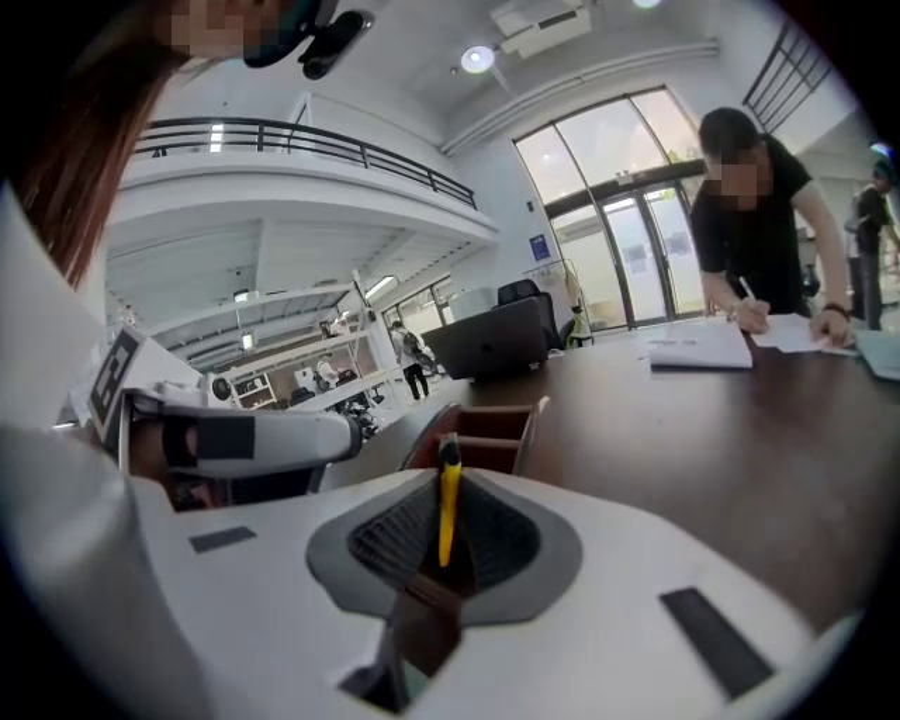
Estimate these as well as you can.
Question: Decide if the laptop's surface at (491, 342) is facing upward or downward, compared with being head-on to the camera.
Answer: down

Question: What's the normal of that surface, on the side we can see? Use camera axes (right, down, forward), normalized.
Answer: (-0.13, 0.73, -0.67)

